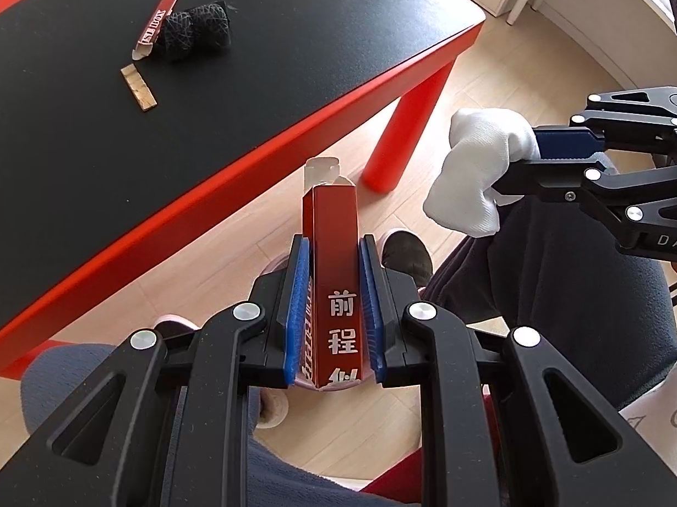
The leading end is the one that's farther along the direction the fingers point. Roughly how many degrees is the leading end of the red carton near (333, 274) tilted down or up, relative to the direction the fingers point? up by 47°
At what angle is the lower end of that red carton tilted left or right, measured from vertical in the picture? right by 3°
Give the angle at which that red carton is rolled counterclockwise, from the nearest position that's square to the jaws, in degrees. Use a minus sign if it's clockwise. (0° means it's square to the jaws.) 4
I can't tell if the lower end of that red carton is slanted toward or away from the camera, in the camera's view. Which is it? toward
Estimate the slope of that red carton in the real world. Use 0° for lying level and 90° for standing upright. 4°
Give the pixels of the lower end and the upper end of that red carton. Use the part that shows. (339, 390) and (328, 156)
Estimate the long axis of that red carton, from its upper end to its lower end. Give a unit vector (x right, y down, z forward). (0.05, 0.97, -0.22)
